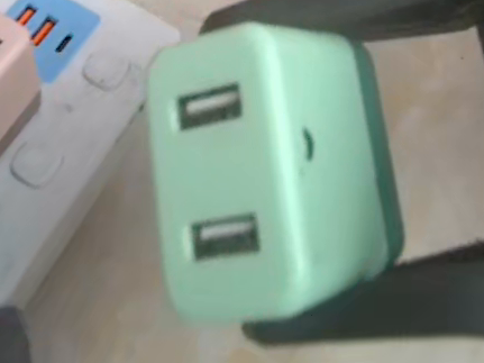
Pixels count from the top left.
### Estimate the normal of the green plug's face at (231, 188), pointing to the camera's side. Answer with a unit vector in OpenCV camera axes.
[-0.50, 0.08, -0.86]

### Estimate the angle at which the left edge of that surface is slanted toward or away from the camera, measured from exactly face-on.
31° away

